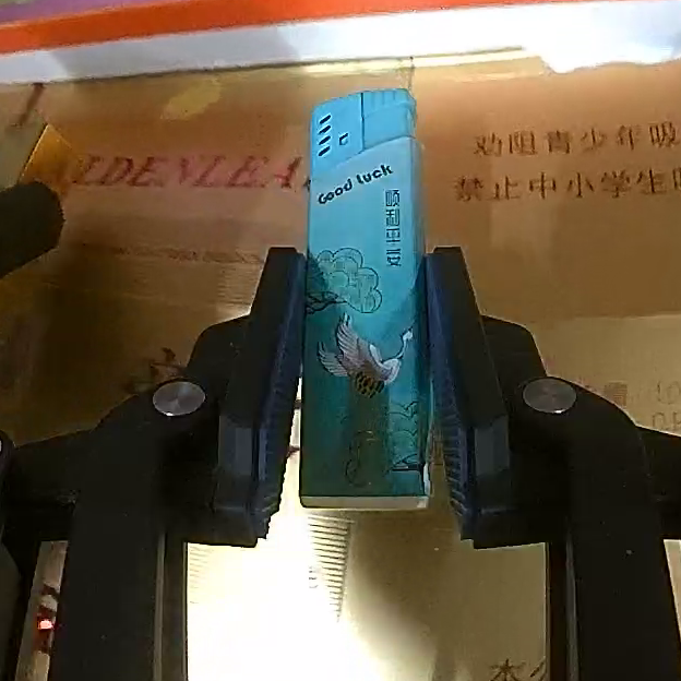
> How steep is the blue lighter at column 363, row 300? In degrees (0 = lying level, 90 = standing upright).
4 degrees
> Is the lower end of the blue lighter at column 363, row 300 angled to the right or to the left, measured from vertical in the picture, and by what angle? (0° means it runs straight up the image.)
0 degrees
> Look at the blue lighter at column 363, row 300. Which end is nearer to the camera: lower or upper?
lower
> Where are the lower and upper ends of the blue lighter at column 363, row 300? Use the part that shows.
column 365, row 510 and column 362, row 89
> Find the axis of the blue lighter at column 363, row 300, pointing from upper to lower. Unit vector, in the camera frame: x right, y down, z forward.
(-0.01, 0.96, -0.28)
